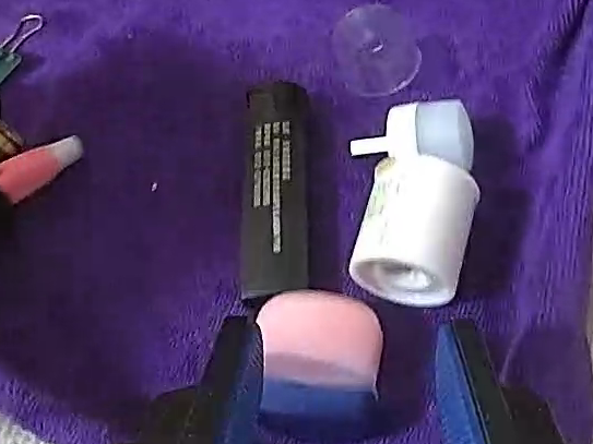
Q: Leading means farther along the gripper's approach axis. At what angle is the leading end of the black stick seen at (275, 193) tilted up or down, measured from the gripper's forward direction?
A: 39° up
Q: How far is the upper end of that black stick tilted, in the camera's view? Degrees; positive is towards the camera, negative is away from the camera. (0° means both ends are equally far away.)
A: -35
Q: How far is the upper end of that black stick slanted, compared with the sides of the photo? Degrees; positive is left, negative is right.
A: -2
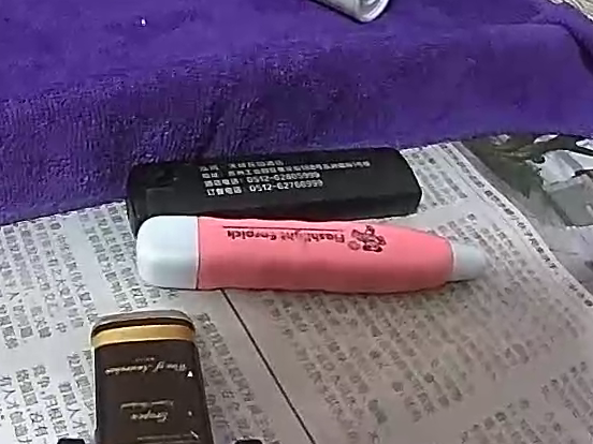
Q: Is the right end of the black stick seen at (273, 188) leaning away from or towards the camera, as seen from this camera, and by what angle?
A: 20° away
